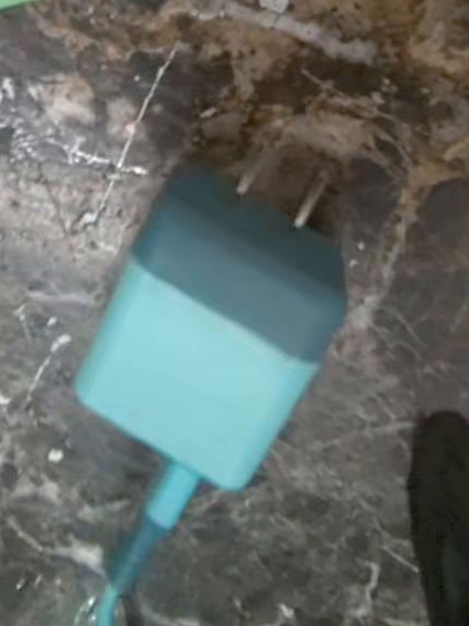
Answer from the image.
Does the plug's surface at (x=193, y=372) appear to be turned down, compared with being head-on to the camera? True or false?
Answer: True
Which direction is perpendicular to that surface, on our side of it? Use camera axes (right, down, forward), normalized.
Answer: (-0.12, 0.53, -0.84)
